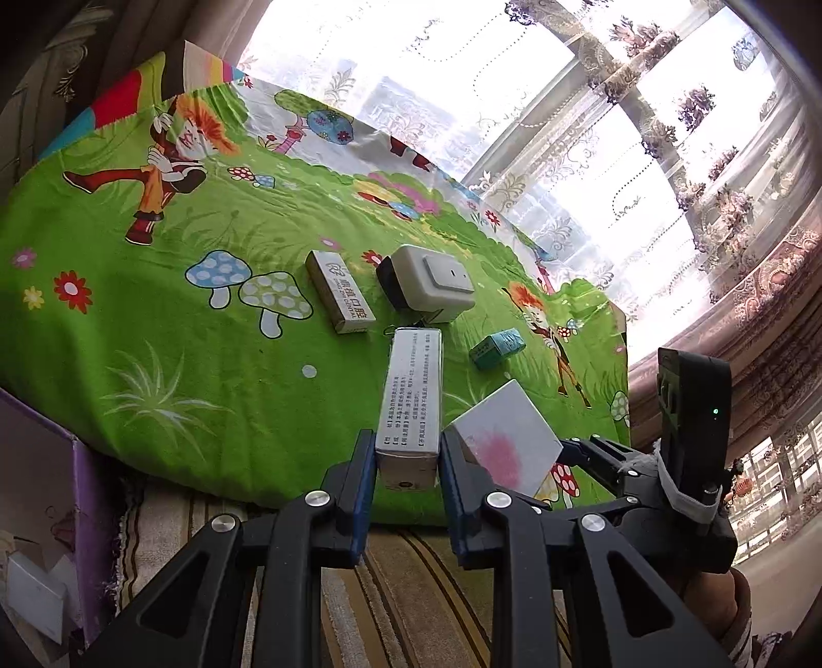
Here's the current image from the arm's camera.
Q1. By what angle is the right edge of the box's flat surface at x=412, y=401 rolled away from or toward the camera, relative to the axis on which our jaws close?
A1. 1° toward

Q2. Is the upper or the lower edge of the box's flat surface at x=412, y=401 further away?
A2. upper

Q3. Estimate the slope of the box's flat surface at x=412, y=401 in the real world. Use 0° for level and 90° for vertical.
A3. 33°

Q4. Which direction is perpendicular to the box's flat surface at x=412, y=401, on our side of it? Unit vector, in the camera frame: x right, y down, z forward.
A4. [0.01, -0.72, -0.69]

